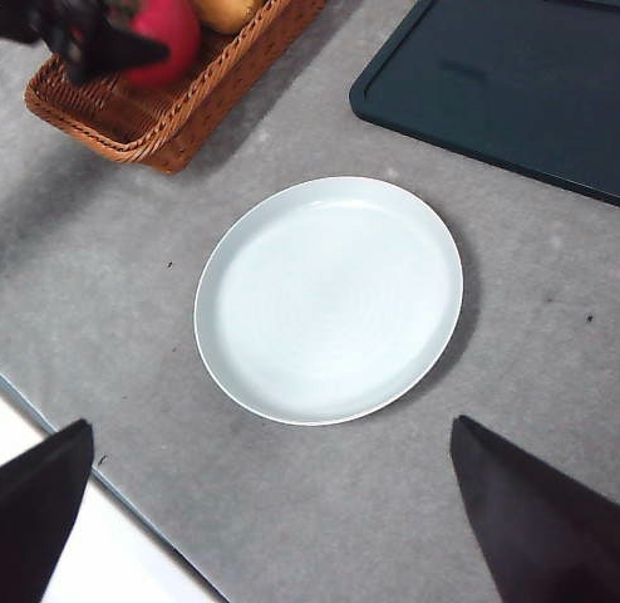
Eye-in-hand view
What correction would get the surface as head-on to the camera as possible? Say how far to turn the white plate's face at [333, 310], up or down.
turn it 25° down
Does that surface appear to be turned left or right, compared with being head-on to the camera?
left
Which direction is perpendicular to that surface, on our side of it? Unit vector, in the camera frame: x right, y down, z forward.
[-0.28, -0.43, -0.86]
